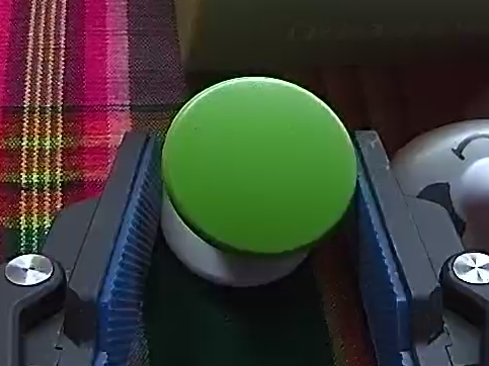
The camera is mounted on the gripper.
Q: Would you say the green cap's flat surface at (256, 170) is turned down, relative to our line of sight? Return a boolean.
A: false
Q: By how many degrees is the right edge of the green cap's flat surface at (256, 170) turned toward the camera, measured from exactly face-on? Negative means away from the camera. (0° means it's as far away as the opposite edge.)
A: -3
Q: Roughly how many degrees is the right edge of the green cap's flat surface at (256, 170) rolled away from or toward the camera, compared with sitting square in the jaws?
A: away by 2 degrees
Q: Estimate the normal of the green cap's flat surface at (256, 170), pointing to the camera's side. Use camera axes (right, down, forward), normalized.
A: x=0.04, y=-0.28, z=-0.96
